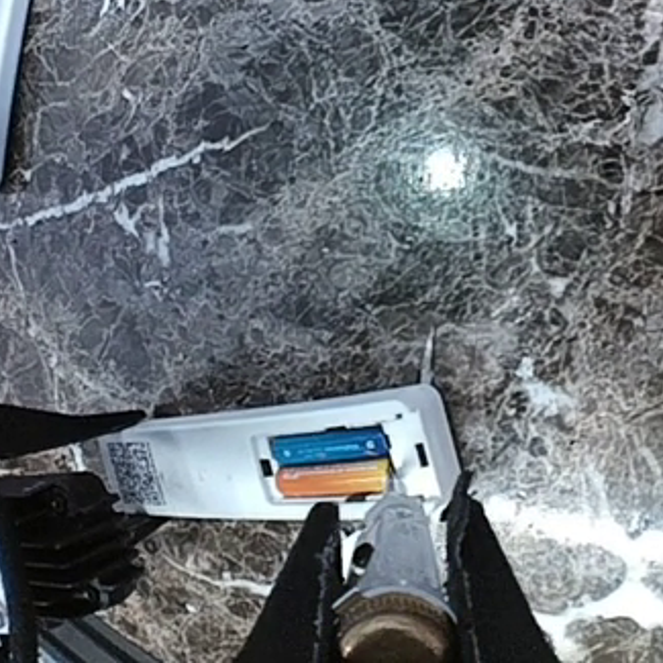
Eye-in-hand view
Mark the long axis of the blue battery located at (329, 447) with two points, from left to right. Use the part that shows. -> (271, 451) and (388, 441)
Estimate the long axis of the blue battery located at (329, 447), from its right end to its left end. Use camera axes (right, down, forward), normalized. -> (-0.82, 0.17, 0.55)
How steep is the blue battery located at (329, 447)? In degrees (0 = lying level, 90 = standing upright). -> 3°
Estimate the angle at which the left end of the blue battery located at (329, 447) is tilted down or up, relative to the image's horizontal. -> 5° down
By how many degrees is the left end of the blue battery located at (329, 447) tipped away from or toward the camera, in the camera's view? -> 35° away from the camera
